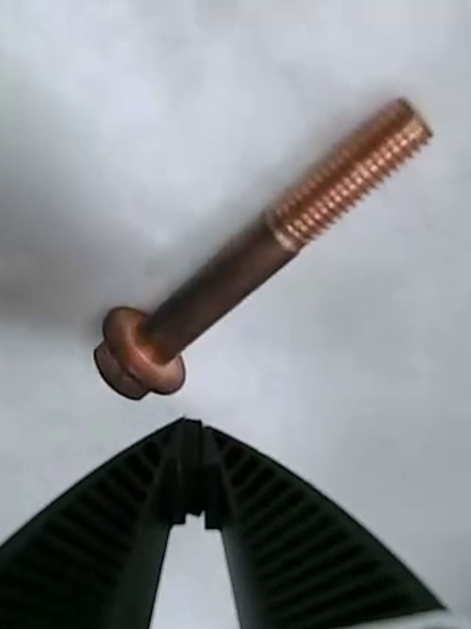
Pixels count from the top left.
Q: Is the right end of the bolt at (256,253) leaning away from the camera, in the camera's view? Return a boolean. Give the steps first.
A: Ends: right (416,109); left (108,385)
Axis, left to right (right, down, forward): [0.70, -0.59, -0.41]
Result: False
